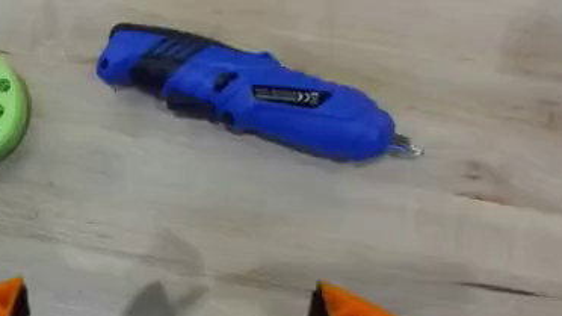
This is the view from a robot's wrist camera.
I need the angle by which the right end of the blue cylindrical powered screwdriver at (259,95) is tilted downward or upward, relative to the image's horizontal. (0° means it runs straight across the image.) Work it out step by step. Ends: right (421,152); left (103,40)
Result: 19 degrees down
